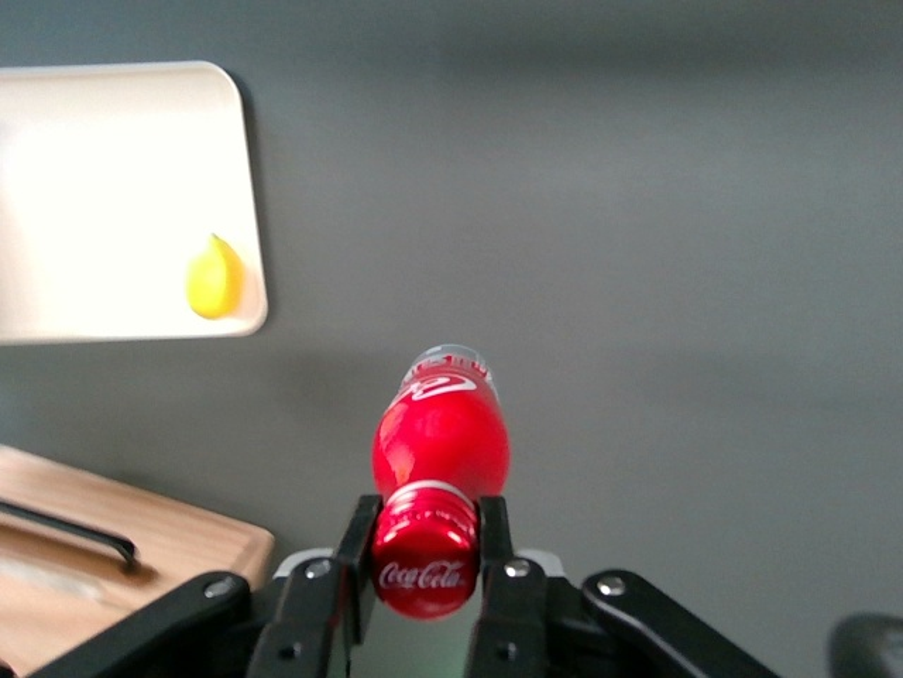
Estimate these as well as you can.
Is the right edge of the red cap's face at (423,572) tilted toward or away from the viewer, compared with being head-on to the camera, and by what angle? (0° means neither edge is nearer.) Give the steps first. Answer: Normal (right, down, forward): [-0.03, 0.17, -0.98]
Result: 5° toward.
